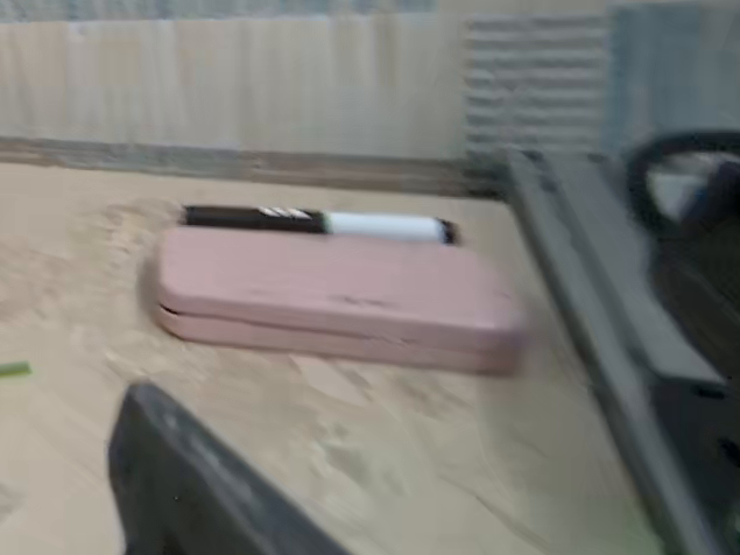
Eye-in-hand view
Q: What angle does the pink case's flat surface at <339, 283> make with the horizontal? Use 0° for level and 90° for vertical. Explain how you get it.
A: Normal (right, down, forward): [0.05, -0.82, -0.58]
Up: [0.05, -0.82, -0.57]
Result: 0 degrees
